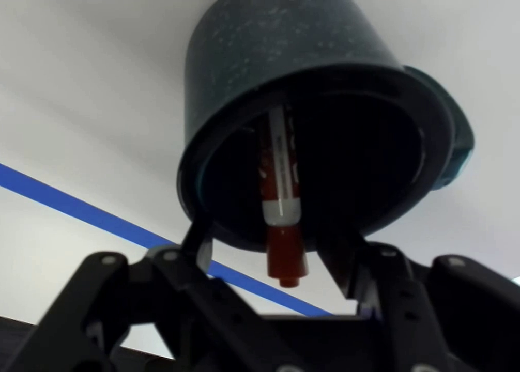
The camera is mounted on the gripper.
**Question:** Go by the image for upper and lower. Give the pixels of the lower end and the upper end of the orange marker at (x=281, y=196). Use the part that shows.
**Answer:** (x=288, y=287) and (x=273, y=106)

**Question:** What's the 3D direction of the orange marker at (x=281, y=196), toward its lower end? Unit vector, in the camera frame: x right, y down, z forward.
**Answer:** x=0.09, y=0.99, z=0.09

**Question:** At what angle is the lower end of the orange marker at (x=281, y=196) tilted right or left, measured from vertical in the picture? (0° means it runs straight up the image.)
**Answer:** 5 degrees right

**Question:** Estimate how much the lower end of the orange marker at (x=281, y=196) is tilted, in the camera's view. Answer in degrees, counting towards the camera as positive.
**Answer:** -7

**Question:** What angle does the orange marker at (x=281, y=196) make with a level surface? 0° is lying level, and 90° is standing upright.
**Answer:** 45 degrees

